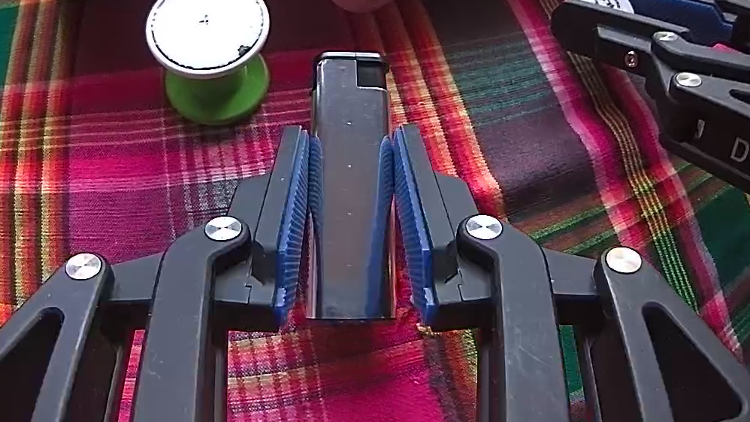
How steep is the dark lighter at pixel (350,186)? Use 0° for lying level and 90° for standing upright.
1 degree
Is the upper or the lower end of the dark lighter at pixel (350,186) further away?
Upper
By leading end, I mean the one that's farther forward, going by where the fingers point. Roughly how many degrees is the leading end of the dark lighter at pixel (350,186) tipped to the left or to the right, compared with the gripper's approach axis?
Left by 2 degrees
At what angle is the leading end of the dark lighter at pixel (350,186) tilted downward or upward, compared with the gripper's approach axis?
Up by 36 degrees
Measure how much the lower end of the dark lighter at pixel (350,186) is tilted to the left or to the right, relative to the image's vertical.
Right by 2 degrees
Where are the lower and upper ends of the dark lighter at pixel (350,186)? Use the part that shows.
(354,321) and (345,51)
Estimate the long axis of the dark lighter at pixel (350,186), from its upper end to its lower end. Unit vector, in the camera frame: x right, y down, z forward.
[0.06, 0.96, -0.26]
